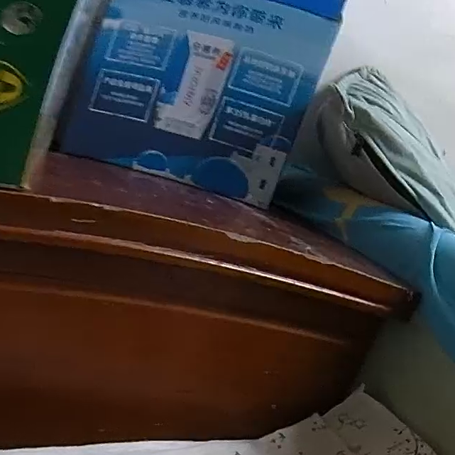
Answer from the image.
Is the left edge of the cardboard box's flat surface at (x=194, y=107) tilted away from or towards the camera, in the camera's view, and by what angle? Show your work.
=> Normal (right, down, forward): [-0.07, 0.13, -0.99]
Result: Away by 8 degrees.
